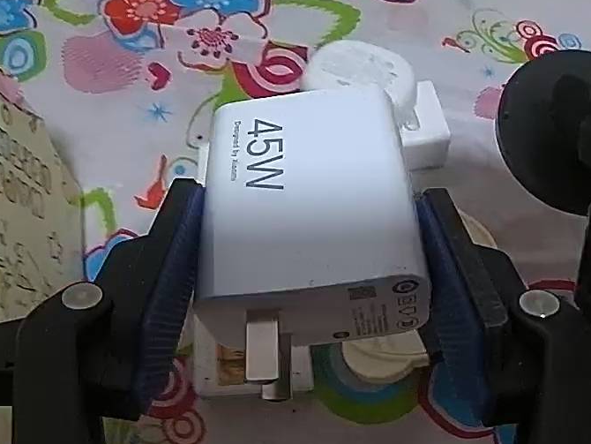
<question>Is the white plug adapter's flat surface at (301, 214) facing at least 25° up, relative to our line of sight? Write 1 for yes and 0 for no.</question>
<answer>1</answer>
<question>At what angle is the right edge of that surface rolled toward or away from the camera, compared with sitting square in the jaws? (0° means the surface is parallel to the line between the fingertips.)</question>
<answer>toward by 10°</answer>
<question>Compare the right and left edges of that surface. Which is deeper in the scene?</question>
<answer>left</answer>
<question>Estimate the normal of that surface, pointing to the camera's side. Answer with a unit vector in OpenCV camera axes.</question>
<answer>(-0.17, -0.55, -0.82)</answer>
